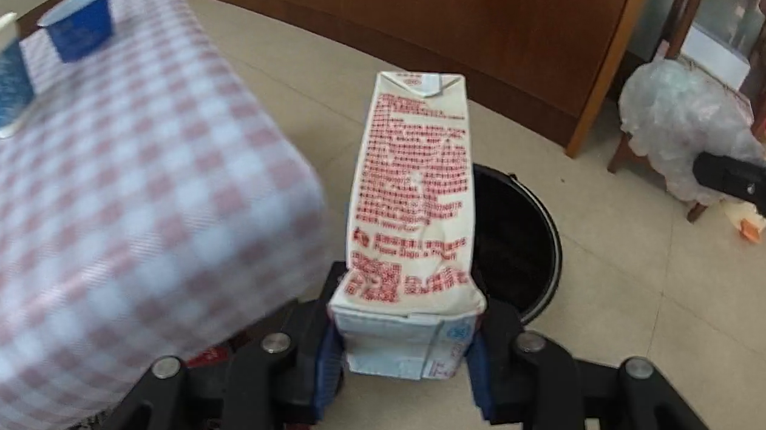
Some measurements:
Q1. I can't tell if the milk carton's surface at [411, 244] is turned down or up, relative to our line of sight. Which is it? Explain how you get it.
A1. Normal (right, down, forward): x=-0.03, y=-0.66, z=-0.75
Result: up

